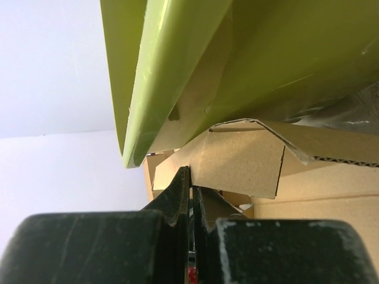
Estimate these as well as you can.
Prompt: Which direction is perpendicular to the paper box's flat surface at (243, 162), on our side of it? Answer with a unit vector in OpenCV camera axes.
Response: [-0.29, -0.32, -0.90]

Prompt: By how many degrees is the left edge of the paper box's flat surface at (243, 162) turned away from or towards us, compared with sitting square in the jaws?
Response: Away by 16°.

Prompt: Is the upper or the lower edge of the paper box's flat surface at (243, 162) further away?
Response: Upper.

